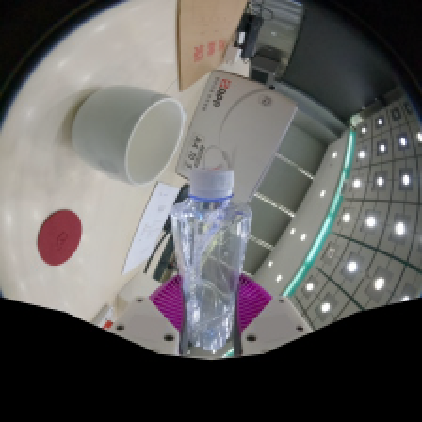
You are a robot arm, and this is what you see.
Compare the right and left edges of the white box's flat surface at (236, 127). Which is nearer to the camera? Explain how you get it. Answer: Normal (right, down, forward): [-0.32, 0.46, -0.83]
Result: right
